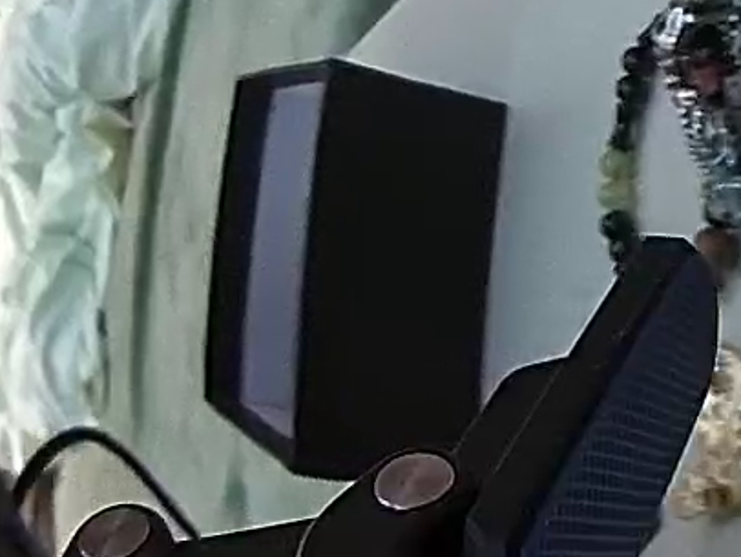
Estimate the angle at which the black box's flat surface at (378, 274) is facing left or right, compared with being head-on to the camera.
23 degrees right

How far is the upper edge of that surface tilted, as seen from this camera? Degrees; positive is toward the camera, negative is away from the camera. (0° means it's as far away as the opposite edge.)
4

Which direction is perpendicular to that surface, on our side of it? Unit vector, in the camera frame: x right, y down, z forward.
x=0.38, y=0.07, z=-0.92

